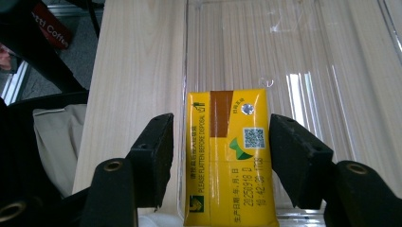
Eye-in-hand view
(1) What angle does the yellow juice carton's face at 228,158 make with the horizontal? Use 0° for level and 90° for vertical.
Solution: 1 degree
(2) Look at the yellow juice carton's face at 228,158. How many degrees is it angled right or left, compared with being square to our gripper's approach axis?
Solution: left by 6 degrees
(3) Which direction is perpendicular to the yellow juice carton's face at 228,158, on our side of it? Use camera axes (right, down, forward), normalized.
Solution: [-0.08, -0.32, -0.95]
